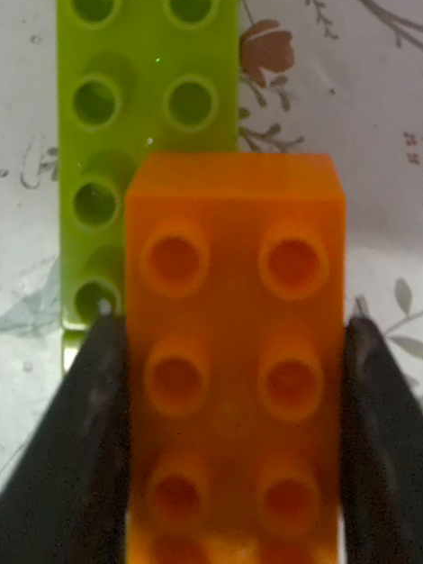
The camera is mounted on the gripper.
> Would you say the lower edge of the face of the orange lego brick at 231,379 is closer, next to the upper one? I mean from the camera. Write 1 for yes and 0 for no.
0
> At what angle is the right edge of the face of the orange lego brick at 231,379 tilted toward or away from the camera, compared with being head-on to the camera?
0°
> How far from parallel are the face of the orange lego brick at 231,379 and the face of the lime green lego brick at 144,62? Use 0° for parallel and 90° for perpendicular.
1°
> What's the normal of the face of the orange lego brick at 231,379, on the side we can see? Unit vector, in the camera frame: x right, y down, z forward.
x=-0.03, y=0.46, z=-0.89
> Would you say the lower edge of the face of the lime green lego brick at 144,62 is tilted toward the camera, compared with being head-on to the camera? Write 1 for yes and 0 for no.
0
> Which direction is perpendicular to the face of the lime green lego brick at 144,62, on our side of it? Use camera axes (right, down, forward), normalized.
x=-0.04, y=0.46, z=-0.89
